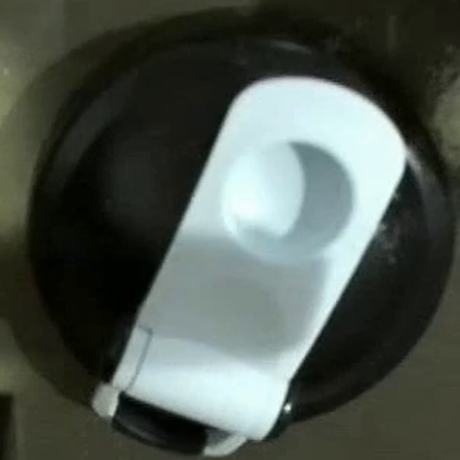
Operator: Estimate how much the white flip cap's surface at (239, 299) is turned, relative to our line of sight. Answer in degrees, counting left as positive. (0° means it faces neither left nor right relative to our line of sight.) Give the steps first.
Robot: Normal (right, down, forward): x=-0.09, y=0.25, z=-0.97
Result: 5
